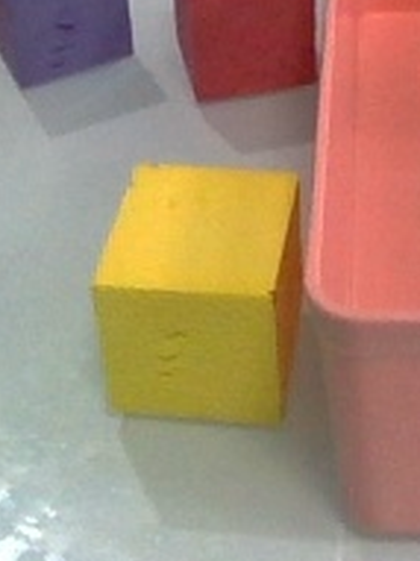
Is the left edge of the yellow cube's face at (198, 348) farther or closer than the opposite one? Farther.
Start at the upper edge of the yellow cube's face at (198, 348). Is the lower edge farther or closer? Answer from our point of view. Farther.
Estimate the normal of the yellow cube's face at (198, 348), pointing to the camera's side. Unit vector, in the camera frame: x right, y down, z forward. [-0.19, 0.70, -0.69]
